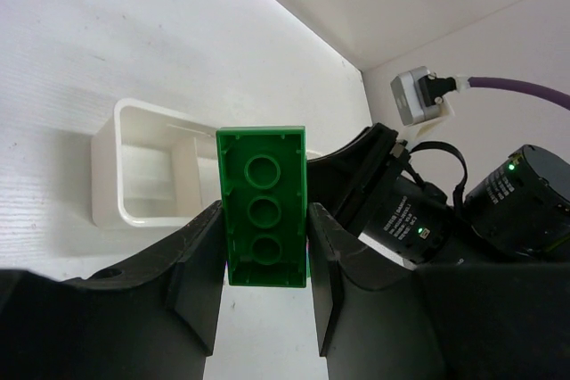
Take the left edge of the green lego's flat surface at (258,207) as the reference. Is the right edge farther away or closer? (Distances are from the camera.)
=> Closer
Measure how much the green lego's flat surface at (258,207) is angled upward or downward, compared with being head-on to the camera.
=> Down by 18°
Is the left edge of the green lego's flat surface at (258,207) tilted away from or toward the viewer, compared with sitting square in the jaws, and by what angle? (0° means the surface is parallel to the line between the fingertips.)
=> Away by 5°
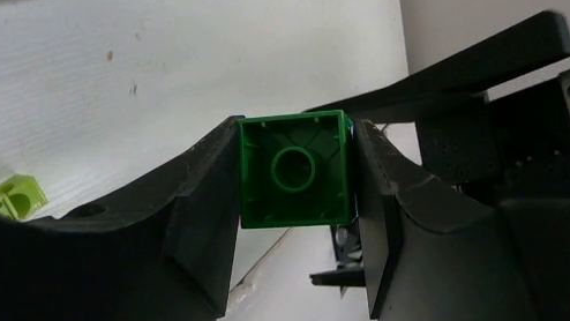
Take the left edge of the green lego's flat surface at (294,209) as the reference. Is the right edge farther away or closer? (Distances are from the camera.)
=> Closer
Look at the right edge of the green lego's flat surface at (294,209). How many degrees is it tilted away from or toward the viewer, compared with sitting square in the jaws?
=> Toward by 5°
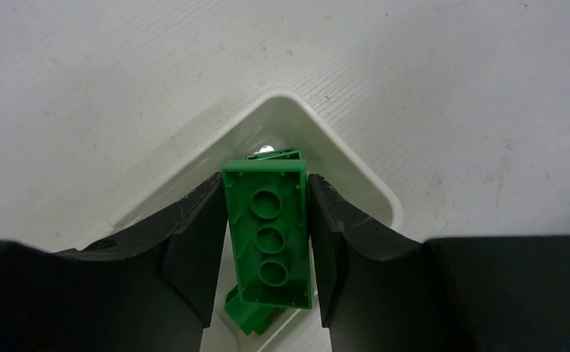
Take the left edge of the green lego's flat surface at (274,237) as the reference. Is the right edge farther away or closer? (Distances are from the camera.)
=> Closer
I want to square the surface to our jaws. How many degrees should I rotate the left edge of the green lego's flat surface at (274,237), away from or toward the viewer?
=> Turn it toward the viewer by 10°
